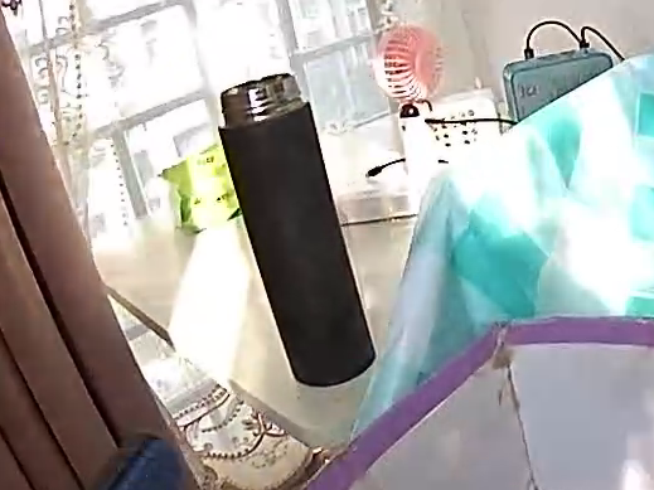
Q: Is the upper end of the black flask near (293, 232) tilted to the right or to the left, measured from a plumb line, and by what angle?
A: 2° to the right.
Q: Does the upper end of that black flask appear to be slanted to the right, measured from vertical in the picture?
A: No.
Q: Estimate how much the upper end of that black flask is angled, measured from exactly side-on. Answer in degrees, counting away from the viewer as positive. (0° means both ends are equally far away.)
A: -17
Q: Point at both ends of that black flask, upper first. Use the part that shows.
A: (252, 78) and (340, 385)
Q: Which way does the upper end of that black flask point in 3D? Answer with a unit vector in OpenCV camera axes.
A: [-0.26, -0.92, -0.30]
